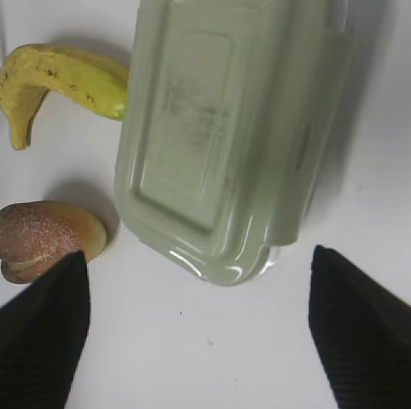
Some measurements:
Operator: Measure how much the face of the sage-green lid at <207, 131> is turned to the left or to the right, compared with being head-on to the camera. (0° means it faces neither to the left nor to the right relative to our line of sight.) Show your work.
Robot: Normal (right, down, forward): [-0.64, 0.10, -0.76]
Result: left by 39°
